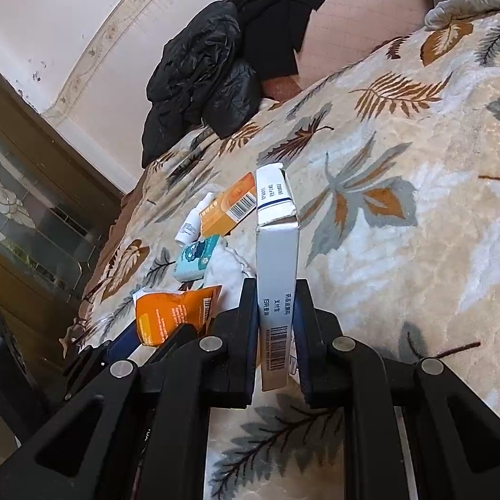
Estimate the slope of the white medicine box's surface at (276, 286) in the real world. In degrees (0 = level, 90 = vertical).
79 degrees.
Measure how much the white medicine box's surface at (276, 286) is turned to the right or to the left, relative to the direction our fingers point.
Right by 3 degrees.
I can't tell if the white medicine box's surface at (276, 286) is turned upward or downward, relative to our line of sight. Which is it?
Down.
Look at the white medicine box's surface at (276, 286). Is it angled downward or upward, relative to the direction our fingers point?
Down.
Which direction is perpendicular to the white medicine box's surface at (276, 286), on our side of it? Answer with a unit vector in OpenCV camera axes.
x=0.00, y=0.51, z=-0.86
